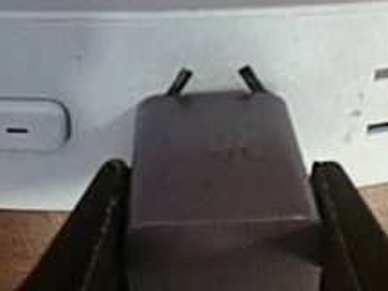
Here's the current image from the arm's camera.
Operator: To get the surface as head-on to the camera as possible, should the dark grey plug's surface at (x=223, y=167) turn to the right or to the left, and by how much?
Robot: Turn it left by 2°
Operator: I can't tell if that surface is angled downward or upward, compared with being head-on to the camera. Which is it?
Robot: Up
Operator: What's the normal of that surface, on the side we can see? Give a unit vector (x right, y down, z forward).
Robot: (0.00, -0.81, -0.59)
